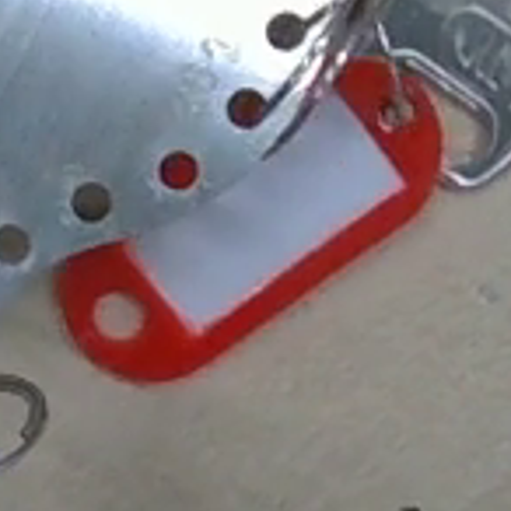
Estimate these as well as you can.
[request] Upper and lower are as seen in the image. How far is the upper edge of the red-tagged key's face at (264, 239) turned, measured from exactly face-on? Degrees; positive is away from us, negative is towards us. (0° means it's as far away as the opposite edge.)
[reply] -2
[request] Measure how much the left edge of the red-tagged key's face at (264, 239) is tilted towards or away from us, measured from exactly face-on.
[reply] towards us by 4°
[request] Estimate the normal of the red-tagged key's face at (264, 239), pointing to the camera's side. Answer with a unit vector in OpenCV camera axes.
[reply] (0.06, 0.04, -1.00)
